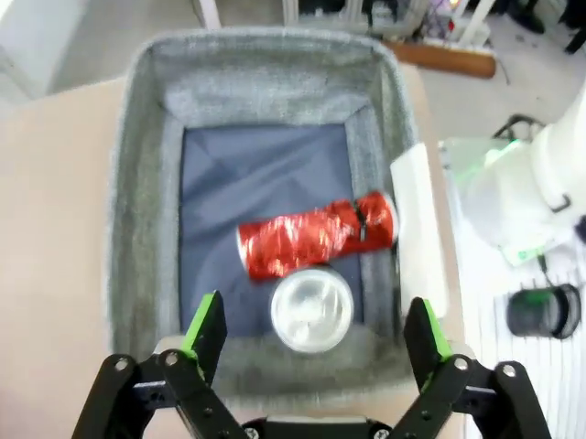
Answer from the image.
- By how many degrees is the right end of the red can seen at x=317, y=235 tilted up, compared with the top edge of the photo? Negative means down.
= 14
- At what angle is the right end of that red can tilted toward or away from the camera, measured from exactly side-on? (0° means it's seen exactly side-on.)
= away from the camera by 8 degrees
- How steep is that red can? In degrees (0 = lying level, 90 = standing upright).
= 1 degree
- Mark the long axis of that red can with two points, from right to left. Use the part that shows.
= x=396, y=216 and x=239, y=254
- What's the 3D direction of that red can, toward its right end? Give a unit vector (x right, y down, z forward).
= [0.97, -0.23, 0.07]
